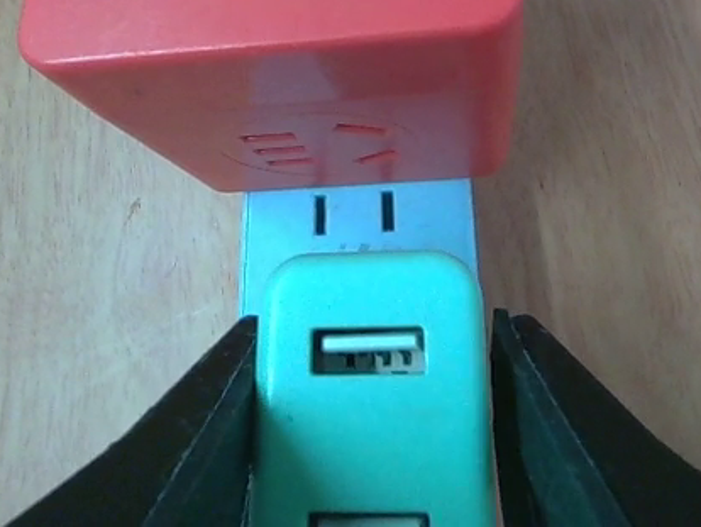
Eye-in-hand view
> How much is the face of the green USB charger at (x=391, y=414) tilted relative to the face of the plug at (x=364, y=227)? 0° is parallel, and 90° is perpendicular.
1°.
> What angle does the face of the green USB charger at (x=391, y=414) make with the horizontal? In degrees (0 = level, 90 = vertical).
5°.
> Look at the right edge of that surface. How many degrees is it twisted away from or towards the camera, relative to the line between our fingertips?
Towards by 6°.
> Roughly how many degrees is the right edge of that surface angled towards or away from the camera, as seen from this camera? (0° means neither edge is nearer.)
Towards by 6°.
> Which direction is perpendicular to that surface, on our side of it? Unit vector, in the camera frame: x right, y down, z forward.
(-0.17, -0.07, -0.98)
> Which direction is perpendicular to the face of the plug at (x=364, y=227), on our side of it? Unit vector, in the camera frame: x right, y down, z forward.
(-0.18, -0.05, -0.98)
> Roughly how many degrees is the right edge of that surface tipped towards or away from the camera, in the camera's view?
Towards by 9°.
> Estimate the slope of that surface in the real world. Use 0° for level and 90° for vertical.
5°.
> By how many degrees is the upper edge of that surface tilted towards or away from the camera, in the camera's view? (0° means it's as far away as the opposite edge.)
Away by 6°.
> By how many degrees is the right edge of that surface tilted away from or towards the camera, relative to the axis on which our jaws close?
Towards by 7°.
